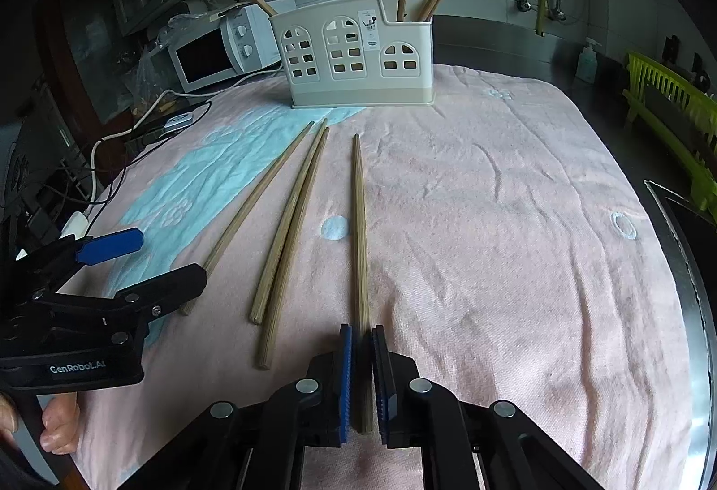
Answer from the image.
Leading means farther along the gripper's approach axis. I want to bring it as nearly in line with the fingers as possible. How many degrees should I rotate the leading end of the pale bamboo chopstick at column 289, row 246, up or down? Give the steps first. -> Ends: upper column 327, row 127; lower column 262, row 368
Axis, lower to upper (right, down, forward): [0.06, -0.77, 0.64]
Fingers: [-0.01, -0.19, 0.98]
Result: Turn it 39 degrees down
